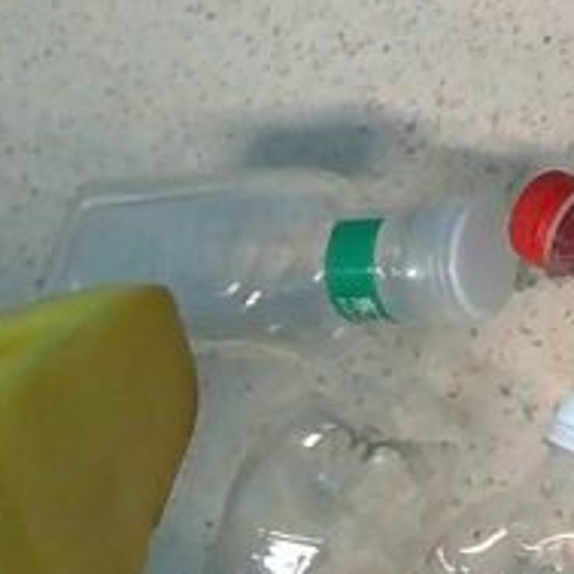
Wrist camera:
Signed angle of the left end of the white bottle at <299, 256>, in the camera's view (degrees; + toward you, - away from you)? -38
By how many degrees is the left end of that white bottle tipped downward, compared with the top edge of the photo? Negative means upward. -8
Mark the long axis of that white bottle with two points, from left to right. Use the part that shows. <61, 223> and <514, 285>
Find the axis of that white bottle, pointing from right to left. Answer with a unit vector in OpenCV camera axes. [-0.78, -0.16, 0.61]
